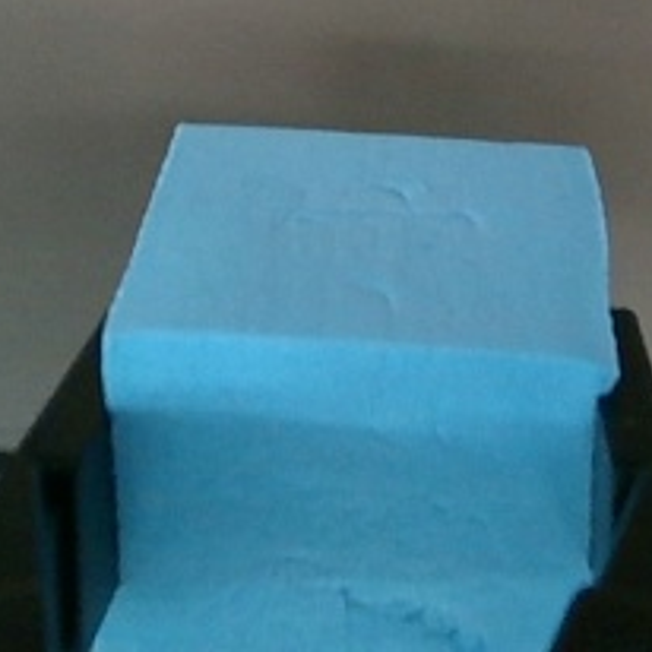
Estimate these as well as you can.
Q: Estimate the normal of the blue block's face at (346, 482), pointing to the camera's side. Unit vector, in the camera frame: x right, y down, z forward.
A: x=-0.06, y=0.51, z=-0.86
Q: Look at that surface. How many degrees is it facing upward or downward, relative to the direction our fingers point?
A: Downward by 7 deg
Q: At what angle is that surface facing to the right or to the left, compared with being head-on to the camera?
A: To the left by 3 deg
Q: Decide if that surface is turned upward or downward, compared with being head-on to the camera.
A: Downward
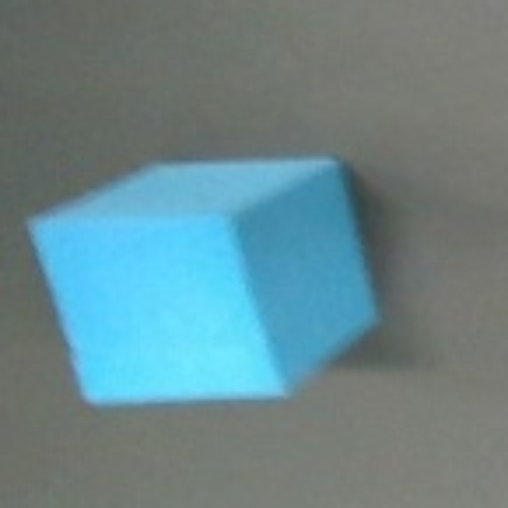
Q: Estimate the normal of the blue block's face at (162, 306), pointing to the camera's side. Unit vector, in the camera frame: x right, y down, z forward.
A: x=-0.47, y=0.34, z=-0.81
